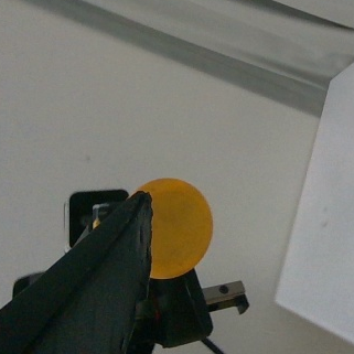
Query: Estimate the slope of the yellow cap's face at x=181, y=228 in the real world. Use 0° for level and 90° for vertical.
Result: 81 degrees
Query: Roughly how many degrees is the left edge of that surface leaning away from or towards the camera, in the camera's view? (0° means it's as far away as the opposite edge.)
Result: towards by 16 degrees
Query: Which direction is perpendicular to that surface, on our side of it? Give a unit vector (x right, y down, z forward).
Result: [0.27, -0.16, -0.95]
